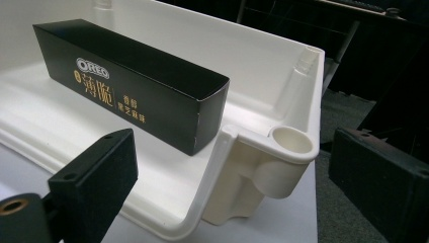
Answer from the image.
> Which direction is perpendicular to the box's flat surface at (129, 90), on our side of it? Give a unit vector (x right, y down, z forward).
(-0.48, 0.47, -0.74)
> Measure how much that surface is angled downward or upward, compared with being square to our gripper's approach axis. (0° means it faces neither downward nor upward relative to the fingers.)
Downward by 15 degrees
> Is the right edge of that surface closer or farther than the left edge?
Closer
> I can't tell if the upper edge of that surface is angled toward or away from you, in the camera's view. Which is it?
Toward me
